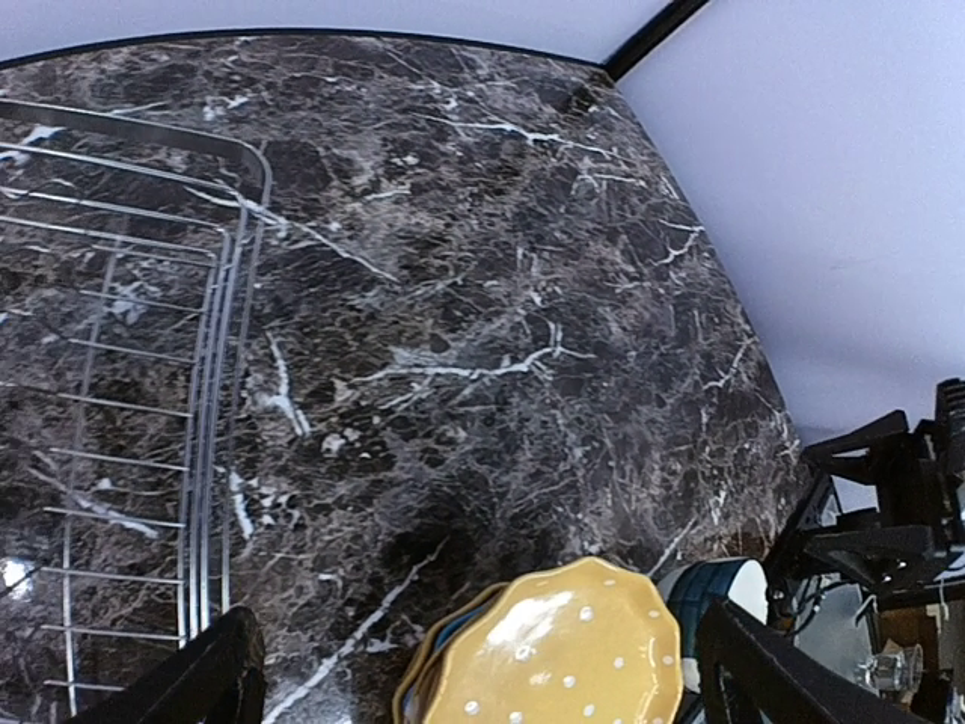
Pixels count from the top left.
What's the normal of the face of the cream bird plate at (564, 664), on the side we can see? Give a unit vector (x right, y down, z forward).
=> (0.48, -0.23, -0.84)
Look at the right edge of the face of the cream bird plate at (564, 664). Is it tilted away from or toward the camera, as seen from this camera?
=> away
